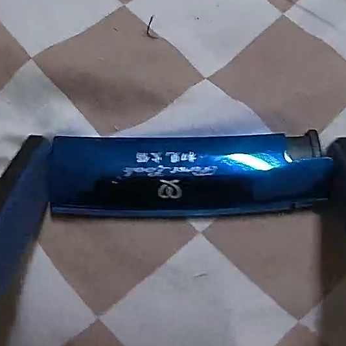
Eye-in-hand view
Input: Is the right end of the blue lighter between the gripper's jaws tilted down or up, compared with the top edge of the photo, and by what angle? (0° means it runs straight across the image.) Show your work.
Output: Ends: right 333,170; left 48,174
Result: Up by 1°
